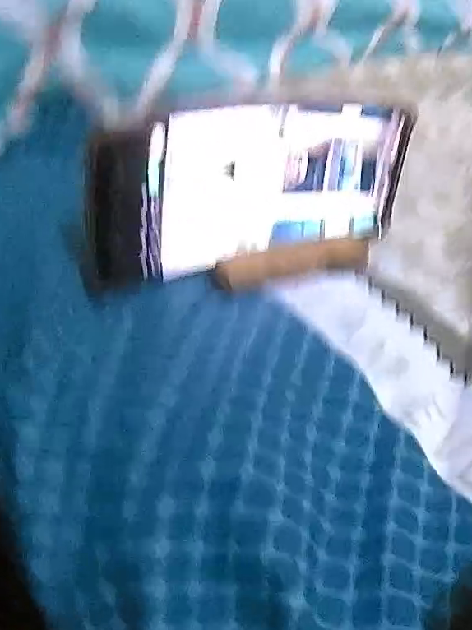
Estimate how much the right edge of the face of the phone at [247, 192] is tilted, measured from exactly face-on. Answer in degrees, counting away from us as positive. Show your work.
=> Normal (right, down, forward): [0.53, 0.31, -0.79]
Result: 32
